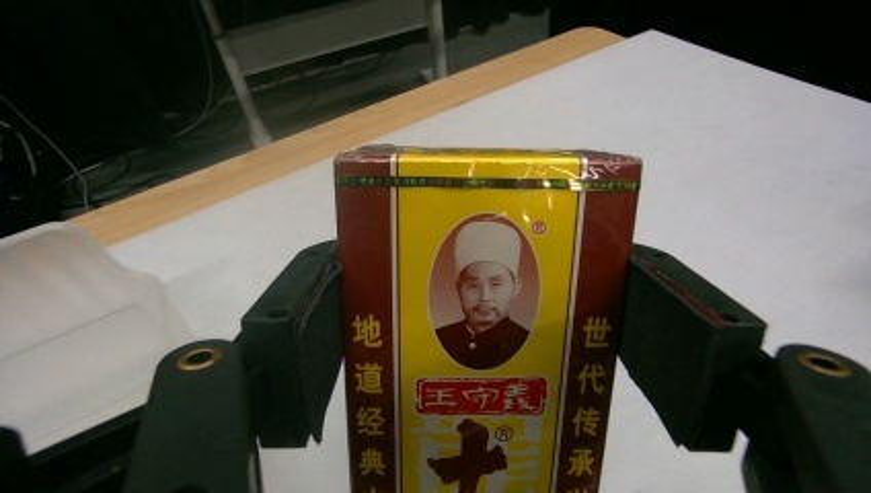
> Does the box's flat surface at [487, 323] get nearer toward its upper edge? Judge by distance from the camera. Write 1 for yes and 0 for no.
1
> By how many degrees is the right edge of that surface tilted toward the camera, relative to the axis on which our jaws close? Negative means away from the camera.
0
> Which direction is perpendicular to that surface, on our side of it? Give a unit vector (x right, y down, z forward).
x=-0.01, y=0.20, z=-0.98
